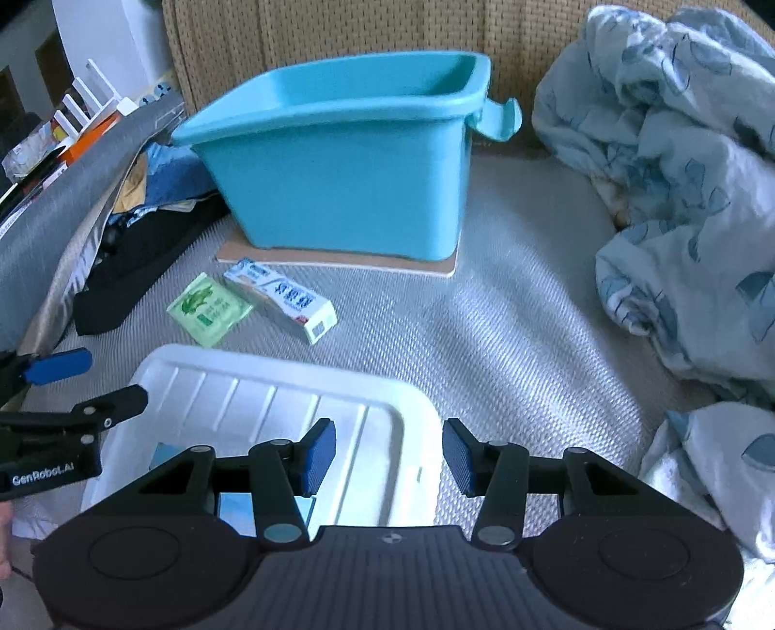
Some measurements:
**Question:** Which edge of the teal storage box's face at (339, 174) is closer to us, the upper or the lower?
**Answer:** The upper edge.

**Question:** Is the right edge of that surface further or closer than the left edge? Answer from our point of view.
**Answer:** Closer.

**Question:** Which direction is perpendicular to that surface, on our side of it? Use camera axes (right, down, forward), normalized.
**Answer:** [-0.24, 0.84, -0.49]

